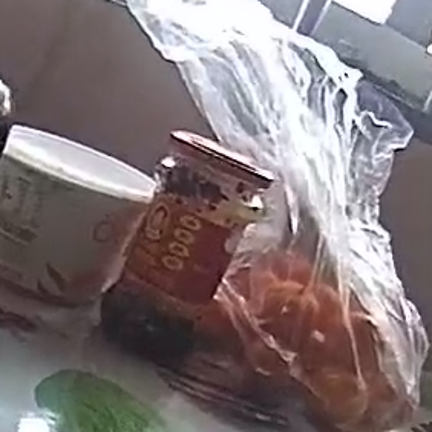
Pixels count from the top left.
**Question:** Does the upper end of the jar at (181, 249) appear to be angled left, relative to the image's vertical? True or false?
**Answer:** false

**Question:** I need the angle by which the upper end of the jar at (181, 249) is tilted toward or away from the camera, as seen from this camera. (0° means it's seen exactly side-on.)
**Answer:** toward the camera by 13°

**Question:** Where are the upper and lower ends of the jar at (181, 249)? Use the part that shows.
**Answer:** (224, 146) and (137, 353)

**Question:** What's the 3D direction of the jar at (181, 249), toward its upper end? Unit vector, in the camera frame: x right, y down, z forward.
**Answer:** (0.40, -0.90, -0.17)

